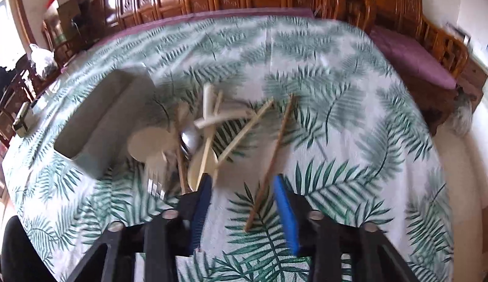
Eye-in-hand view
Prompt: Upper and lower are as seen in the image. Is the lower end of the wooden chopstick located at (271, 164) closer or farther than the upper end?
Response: Closer.

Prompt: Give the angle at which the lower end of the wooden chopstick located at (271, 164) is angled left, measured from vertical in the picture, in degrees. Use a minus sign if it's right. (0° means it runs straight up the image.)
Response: 19

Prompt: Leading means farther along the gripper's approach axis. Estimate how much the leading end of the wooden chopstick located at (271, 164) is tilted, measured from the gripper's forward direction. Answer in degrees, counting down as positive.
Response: -38

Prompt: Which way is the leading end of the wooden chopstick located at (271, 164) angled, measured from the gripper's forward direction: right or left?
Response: Right.

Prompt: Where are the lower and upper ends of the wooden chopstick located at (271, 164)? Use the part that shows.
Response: (246, 232) and (292, 95)

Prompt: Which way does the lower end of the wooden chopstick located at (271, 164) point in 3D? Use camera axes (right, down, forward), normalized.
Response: [-0.36, 0.77, -0.53]

